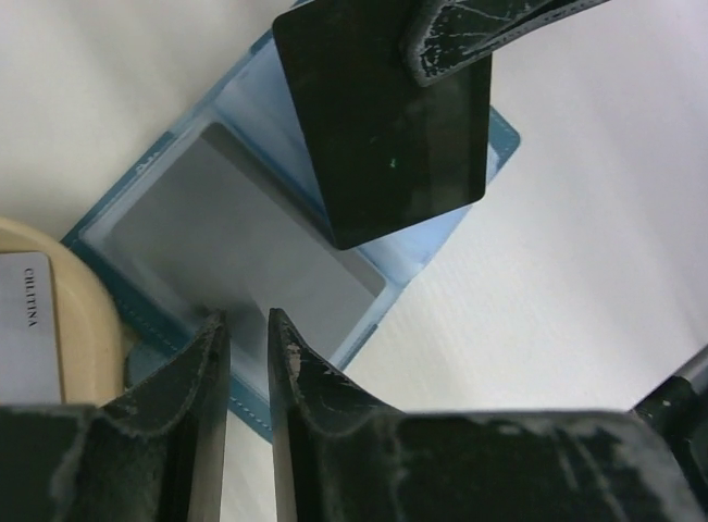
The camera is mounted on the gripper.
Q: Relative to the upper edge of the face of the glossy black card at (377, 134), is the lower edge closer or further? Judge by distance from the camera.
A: further
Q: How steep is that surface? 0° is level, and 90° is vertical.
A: 44 degrees
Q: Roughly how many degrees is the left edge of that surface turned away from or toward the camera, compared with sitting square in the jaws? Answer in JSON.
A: {"direction": "toward", "degrees": 7}
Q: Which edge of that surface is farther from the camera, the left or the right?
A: right
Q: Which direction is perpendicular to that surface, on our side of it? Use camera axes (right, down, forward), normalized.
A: [0.28, 0.66, -0.70]
